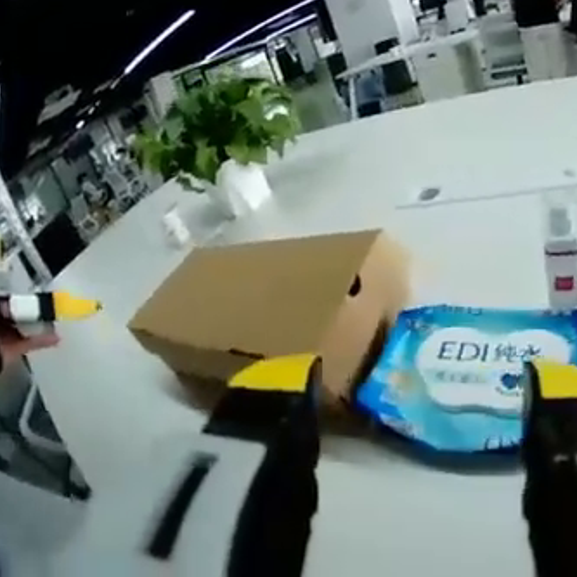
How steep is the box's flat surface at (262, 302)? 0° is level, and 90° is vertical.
3°
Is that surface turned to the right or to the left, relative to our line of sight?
left
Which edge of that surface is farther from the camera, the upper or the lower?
upper
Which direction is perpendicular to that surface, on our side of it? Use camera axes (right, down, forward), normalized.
(-0.48, -0.69, -0.54)
